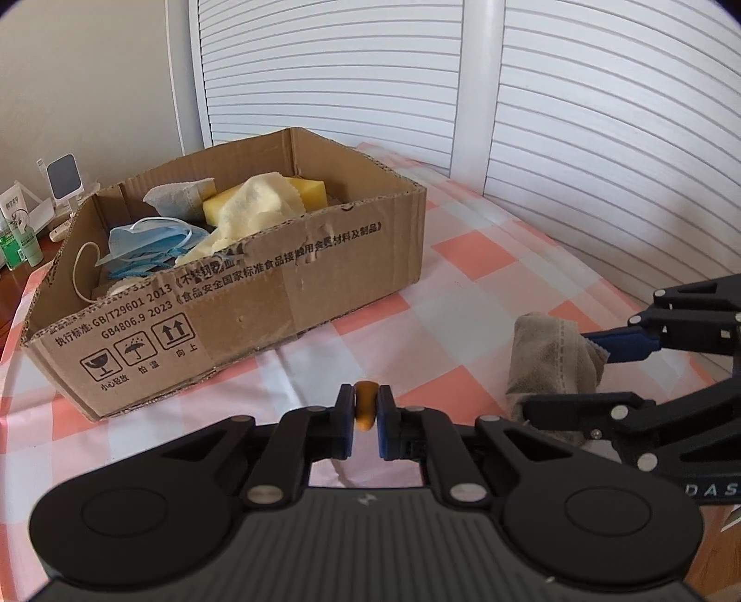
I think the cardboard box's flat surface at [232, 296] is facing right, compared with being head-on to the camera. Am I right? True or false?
True.
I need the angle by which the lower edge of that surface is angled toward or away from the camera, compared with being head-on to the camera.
Away by 35 degrees.
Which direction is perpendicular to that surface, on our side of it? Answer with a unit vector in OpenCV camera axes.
(0.53, 0.57, -0.63)
